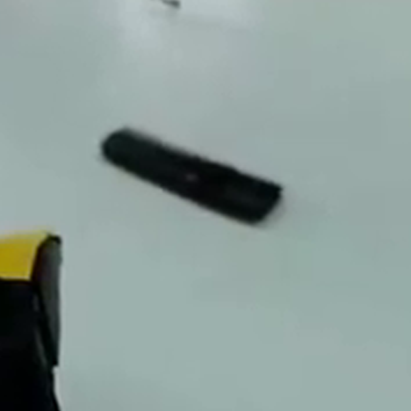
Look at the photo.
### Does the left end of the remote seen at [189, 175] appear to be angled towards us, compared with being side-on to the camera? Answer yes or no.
No.

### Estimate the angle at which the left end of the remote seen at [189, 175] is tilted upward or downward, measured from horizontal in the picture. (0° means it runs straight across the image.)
23 deg upward.

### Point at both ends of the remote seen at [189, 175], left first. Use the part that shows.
[104, 136] and [277, 210]

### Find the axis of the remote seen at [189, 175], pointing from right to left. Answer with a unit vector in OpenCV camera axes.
(-0.80, -0.36, 0.48)

